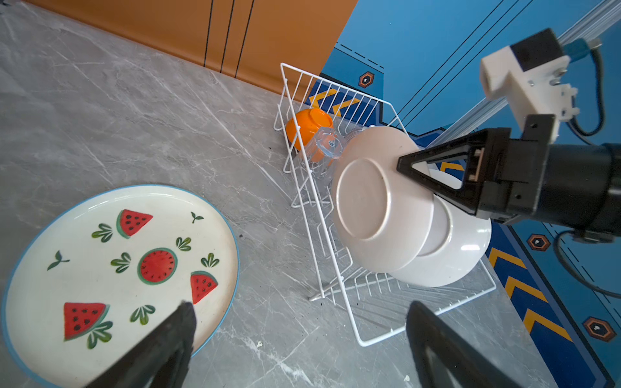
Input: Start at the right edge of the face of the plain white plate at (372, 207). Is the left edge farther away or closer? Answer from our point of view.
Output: farther away
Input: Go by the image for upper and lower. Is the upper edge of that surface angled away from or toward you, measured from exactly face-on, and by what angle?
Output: 6 degrees toward
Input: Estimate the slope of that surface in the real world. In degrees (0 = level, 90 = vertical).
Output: 88 degrees
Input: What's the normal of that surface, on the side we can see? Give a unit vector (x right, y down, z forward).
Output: x=-0.80, y=0.05, z=-0.60
